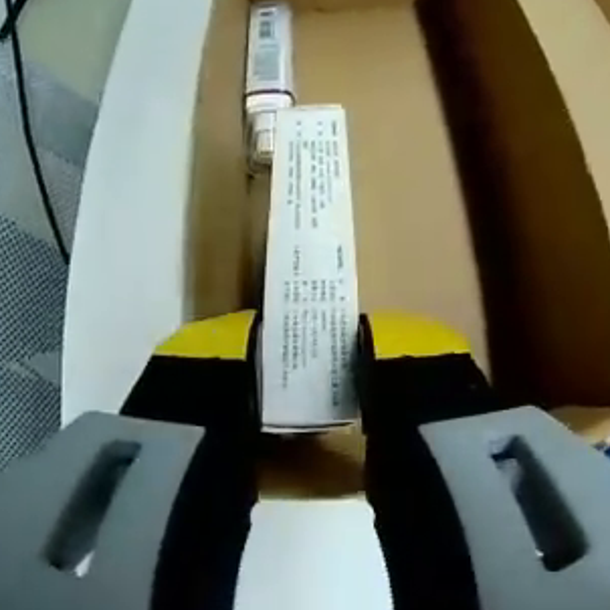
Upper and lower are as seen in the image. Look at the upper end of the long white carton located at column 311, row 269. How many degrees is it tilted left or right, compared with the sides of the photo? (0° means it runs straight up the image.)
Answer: 2 degrees right
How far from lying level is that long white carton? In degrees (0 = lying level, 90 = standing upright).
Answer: 15 degrees
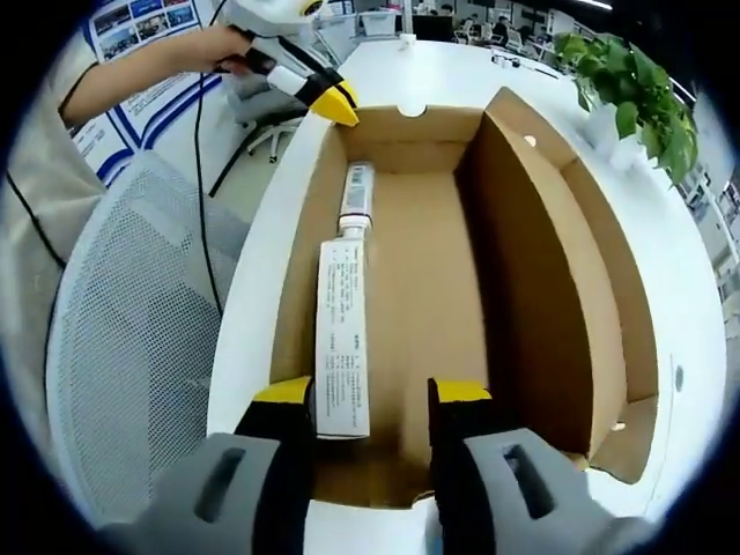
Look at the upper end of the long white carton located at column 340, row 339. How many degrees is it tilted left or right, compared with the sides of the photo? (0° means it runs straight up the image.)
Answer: 0 degrees
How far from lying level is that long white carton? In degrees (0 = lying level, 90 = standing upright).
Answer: 2 degrees
